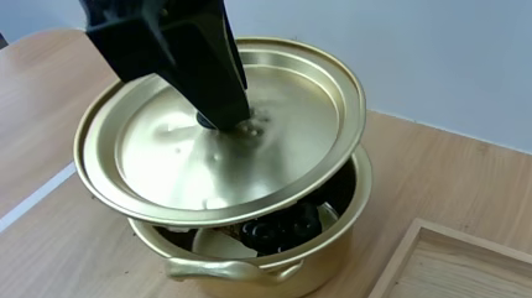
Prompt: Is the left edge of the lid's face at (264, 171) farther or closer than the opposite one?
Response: Farther.

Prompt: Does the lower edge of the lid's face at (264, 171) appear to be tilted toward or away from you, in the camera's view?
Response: Toward me.

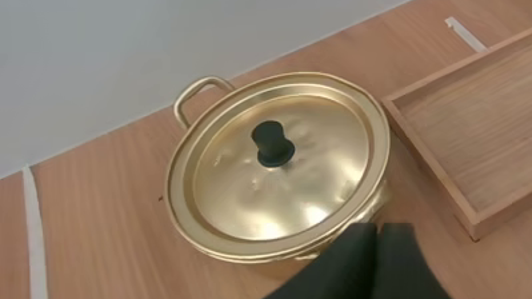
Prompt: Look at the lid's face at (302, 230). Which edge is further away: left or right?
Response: The left edge.

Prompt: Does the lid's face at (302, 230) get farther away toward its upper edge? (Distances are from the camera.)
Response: Yes.

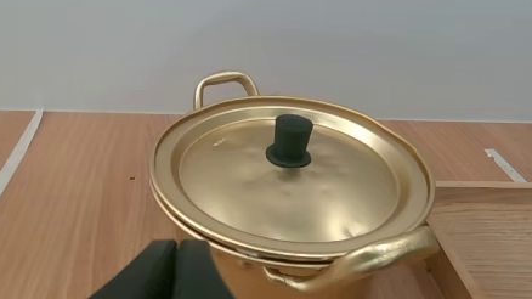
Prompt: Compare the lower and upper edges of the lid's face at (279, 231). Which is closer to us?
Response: The lower edge.

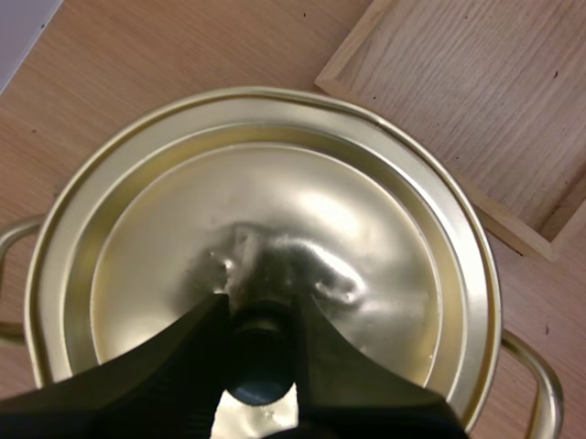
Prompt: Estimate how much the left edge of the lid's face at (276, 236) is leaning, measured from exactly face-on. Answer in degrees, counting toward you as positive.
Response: -4

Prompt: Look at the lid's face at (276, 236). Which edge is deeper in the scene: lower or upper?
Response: The lower edge.

